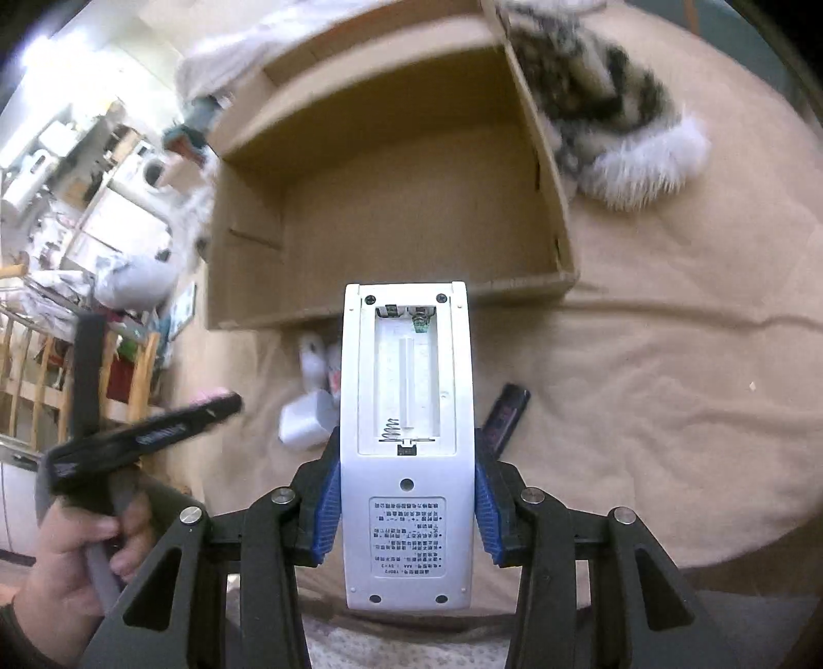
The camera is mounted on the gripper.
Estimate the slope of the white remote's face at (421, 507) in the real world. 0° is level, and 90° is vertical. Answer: 20°
